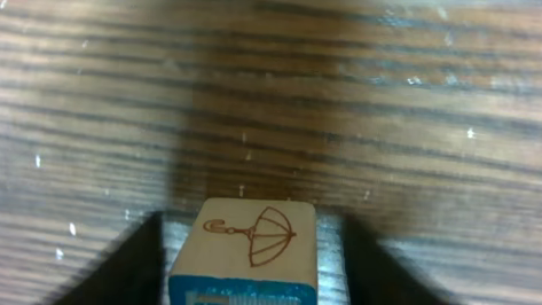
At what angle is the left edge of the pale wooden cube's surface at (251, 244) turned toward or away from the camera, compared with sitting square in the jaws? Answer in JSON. {"direction": "none", "degrees": 0}
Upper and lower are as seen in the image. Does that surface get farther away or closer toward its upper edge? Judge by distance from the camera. farther away
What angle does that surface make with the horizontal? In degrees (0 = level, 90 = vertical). 90 degrees
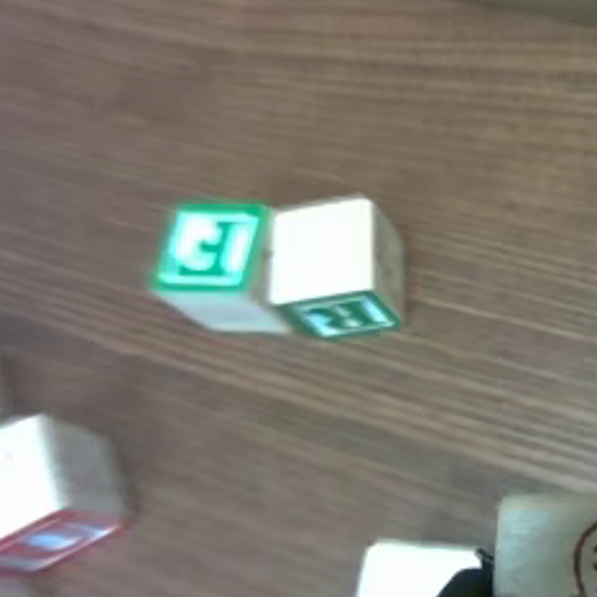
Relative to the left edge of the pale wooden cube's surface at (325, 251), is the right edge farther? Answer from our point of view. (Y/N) N
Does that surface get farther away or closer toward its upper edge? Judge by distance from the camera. farther away
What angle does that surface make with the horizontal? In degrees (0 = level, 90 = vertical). 1 degree
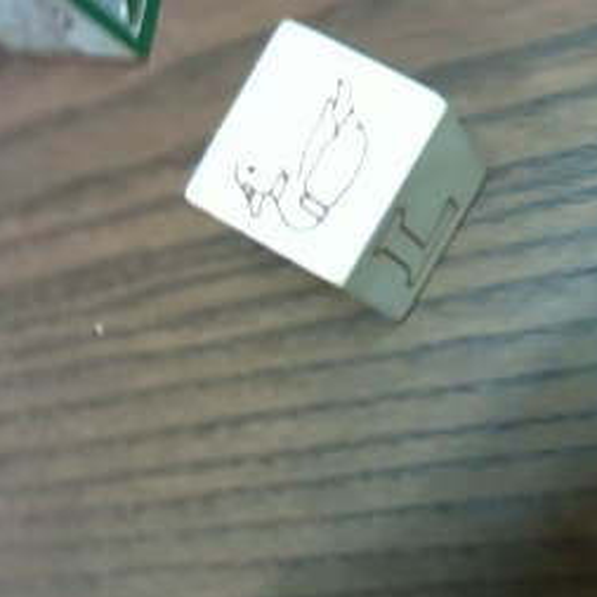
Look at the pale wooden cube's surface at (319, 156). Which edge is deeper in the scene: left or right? left
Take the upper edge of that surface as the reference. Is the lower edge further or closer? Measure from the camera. closer
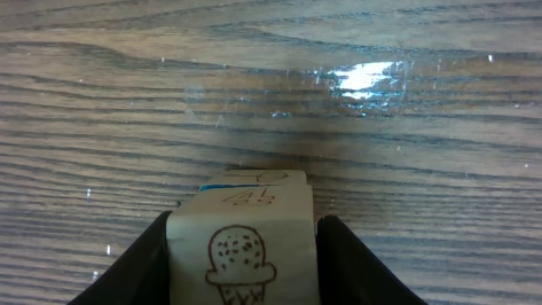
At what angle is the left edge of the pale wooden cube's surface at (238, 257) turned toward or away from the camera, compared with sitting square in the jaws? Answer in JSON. {"direction": "away", "degrees": 3}
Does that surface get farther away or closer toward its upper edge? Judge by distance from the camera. closer
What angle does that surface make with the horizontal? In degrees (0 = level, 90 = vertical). 7 degrees
